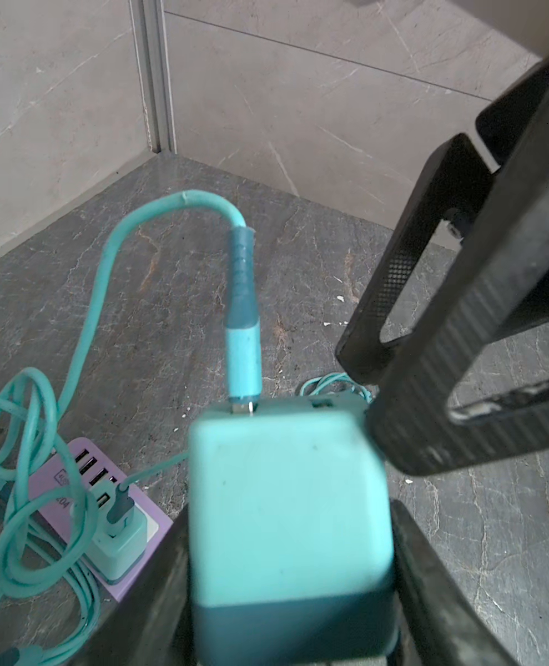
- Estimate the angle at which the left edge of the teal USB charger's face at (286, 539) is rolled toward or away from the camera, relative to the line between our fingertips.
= 2° toward the camera
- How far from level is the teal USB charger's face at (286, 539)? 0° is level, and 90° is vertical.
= 36°
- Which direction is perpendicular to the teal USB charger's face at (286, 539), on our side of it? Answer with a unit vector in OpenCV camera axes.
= x=-0.02, y=-0.08, z=-1.00
